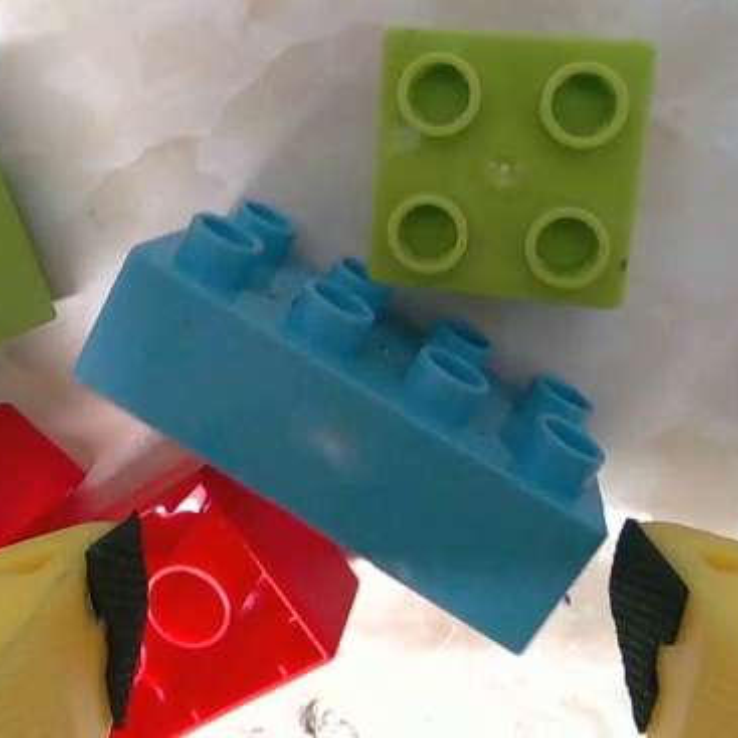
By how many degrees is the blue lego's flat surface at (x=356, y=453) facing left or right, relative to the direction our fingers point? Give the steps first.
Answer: Normal (right, down, forward): x=-0.17, y=0.28, z=-0.94
Fingers: x=0.00, y=-0.55, z=0.84
Result: 10 deg left
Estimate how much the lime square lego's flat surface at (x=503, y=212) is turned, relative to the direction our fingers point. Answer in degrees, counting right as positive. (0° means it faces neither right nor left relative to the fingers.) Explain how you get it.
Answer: Normal (right, down, forward): x=-0.18, y=0.26, z=-0.95
Fingers: x=0.00, y=-0.55, z=0.84
Result: -11
